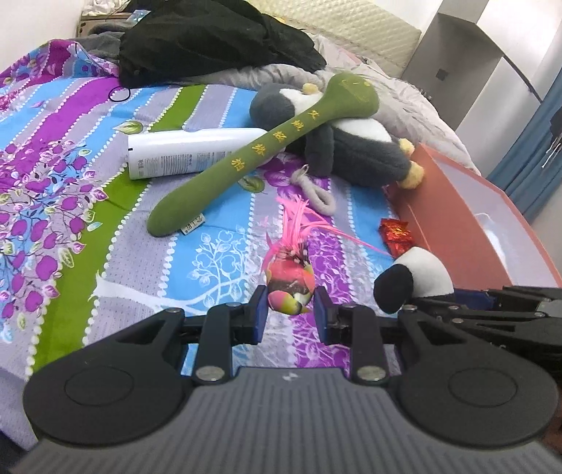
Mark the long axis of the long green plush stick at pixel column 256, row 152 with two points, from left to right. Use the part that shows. column 149, row 233 and column 370, row 83
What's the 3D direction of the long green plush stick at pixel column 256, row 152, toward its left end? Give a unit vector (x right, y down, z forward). [-0.66, 0.63, -0.41]
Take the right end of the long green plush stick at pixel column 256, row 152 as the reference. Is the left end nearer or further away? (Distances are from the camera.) nearer
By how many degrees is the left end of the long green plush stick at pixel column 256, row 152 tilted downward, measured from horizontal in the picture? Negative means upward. 34
